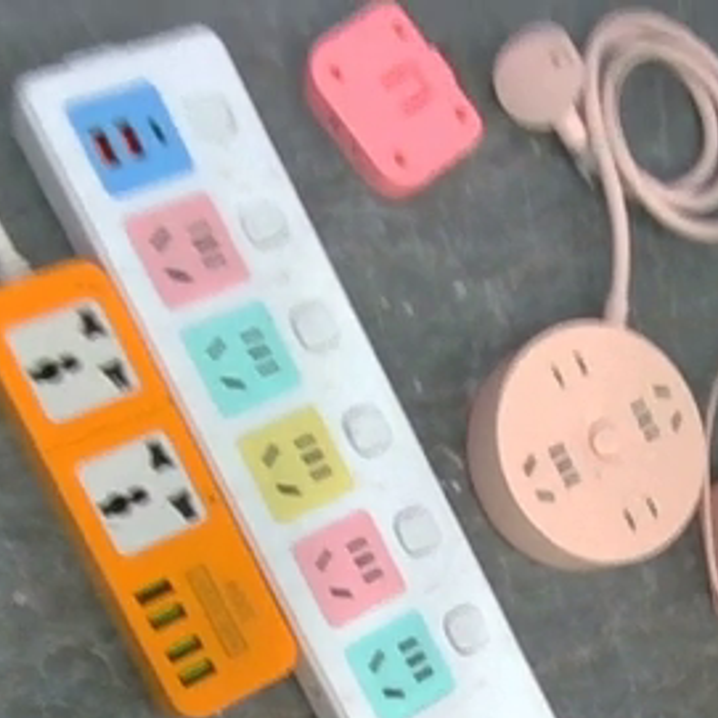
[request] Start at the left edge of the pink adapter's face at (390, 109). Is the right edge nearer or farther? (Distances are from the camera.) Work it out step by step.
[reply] Normal (right, down, forward): [0.34, -0.26, -0.90]
Result: Farther
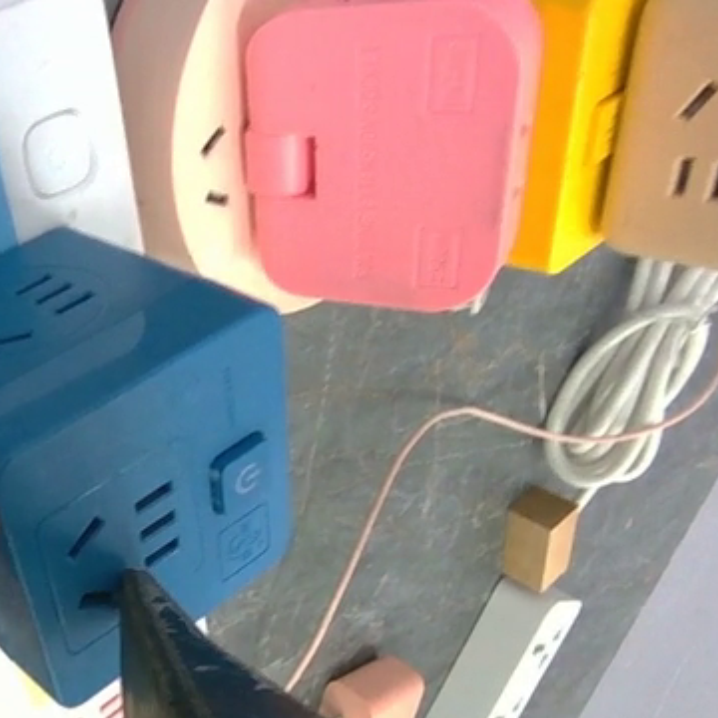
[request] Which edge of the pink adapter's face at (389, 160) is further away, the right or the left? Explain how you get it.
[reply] Normal (right, down, forward): [-0.34, 0.51, -0.79]
Result: Left
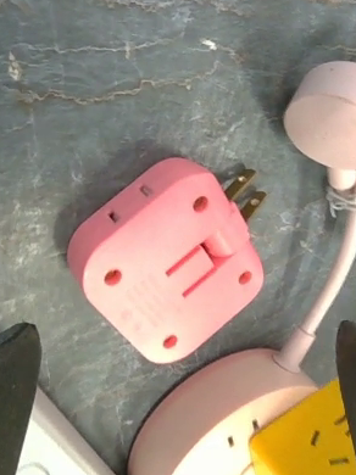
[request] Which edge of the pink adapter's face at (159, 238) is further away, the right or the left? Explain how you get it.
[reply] Normal (right, down, forward): [0.48, 0.43, -0.76]
Result: Right
